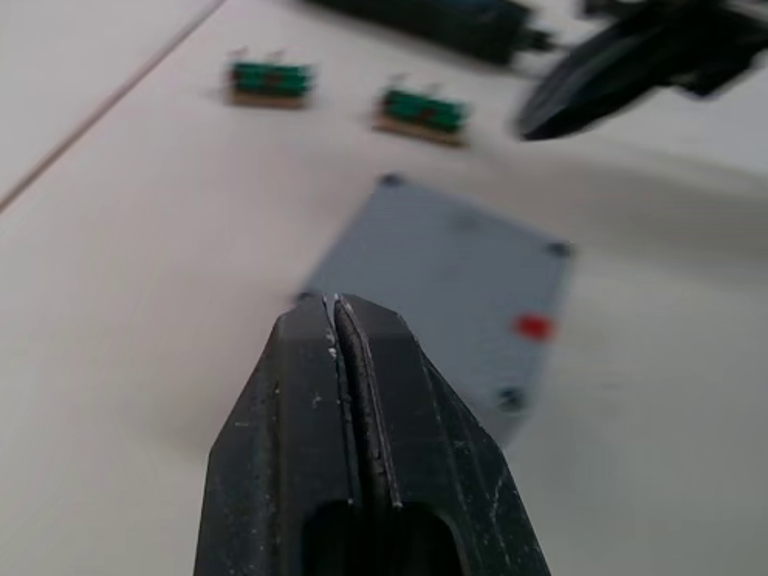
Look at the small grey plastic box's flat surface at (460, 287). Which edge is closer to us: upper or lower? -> Lower.
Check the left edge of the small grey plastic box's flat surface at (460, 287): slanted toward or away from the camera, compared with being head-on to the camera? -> Toward.
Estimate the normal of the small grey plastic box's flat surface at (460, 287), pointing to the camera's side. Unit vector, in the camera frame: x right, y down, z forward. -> x=0.22, y=-0.66, z=-0.72
